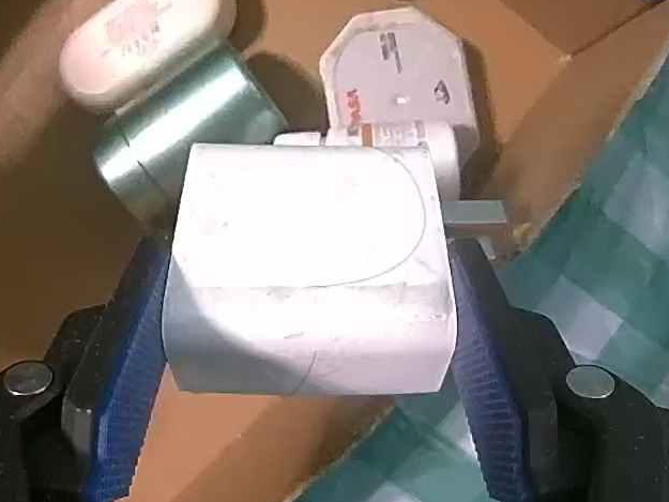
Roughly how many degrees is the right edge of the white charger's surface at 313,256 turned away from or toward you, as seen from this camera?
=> away from me by 1 deg
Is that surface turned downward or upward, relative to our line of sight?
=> upward
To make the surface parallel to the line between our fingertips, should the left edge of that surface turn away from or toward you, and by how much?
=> turn it away from me by 1 deg
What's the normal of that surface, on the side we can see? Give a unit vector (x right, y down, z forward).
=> [0.05, -0.47, -0.88]
